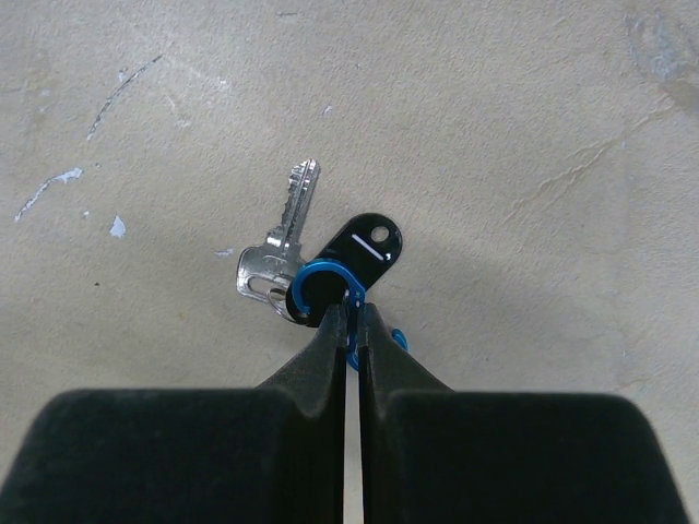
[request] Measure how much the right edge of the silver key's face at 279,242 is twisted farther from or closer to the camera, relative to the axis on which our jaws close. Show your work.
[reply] Normal (right, down, forward): x=-0.03, y=0.28, z=-0.96
Line between the fingertips: x=1.00, y=-0.01, z=-0.02
Result: 1 degree closer to the camera
